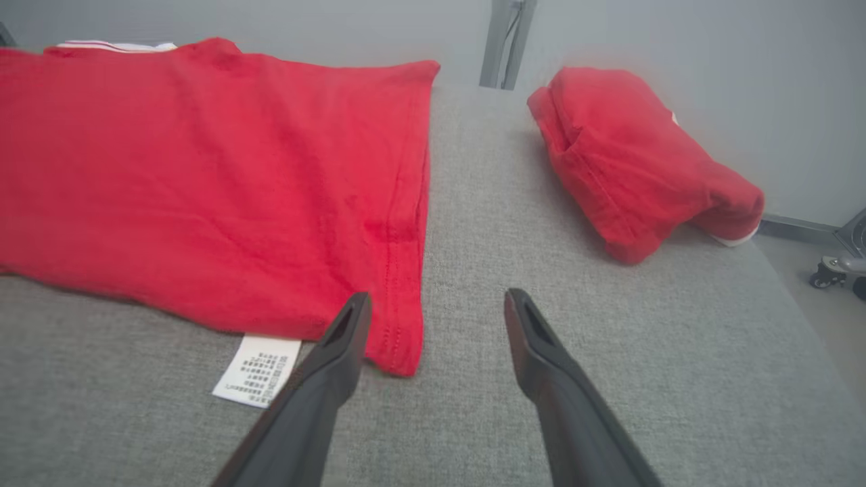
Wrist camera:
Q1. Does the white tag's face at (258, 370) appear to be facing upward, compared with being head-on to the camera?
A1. Yes.

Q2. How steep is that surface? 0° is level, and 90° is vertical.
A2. 1°.

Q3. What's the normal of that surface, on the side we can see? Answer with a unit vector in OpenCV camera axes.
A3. [0.11, -0.63, -0.77]

